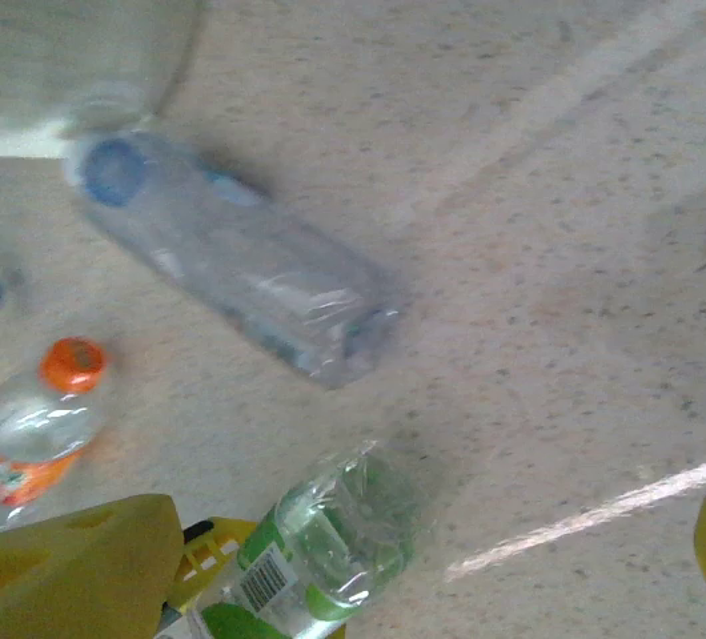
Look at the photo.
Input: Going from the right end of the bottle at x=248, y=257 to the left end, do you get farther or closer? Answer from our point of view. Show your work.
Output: Ends: left x=79, y=145; right x=385, y=348
Axis, right to left (right, down, forward): (-0.76, -0.50, 0.42)
Result: Farther.
